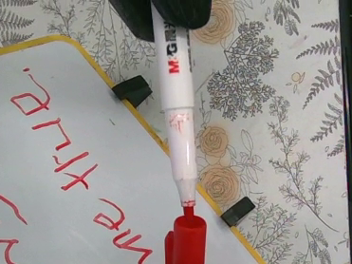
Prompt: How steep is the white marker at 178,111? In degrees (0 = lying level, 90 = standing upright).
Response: 11 degrees

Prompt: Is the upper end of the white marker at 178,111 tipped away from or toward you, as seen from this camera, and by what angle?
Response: 1 degree toward me

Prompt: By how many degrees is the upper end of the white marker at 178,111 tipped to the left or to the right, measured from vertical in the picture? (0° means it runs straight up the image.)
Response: 6 degrees to the left

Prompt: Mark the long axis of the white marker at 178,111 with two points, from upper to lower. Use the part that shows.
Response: 167,3 and 188,206

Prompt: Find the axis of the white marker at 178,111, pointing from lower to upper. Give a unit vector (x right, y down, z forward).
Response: (-0.11, -0.99, -0.07)

